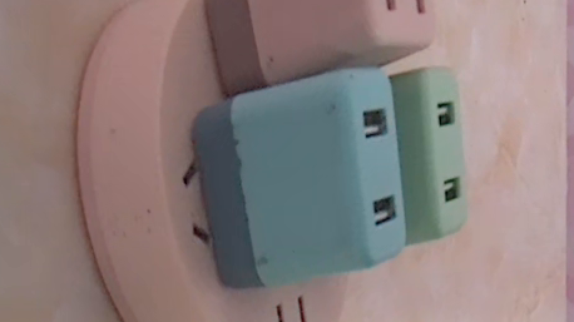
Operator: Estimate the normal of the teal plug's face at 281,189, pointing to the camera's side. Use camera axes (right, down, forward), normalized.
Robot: x=-0.50, y=0.08, z=-0.86
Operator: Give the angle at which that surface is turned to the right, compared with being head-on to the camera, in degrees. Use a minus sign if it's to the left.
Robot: -30
